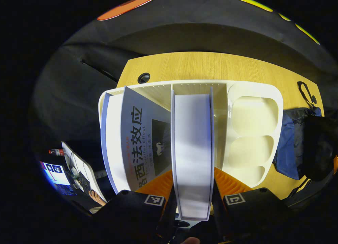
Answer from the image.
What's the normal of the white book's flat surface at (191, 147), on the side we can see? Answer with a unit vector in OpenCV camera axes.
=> (-0.26, -0.11, -0.96)
